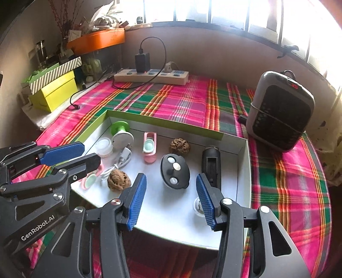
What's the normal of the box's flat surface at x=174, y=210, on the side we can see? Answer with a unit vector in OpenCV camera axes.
x=0.00, y=-0.69, z=-0.73
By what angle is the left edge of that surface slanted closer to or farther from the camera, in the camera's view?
Closer to the camera by 2°.
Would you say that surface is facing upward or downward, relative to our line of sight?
Upward.
